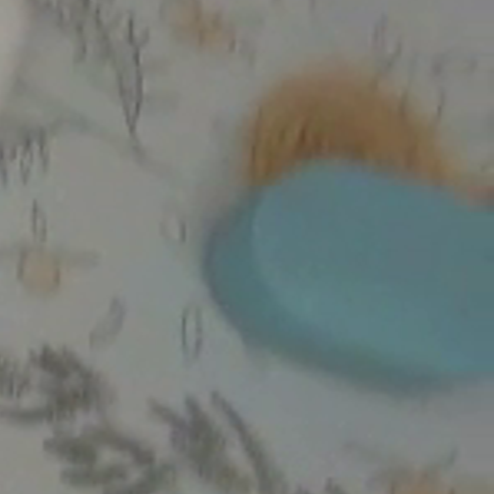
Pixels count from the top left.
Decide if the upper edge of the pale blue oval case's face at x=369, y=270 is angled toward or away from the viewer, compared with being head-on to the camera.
Away

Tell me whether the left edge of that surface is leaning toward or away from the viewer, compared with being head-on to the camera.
Toward

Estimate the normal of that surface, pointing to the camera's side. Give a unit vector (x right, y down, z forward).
x=0.45, y=-0.26, z=-0.86

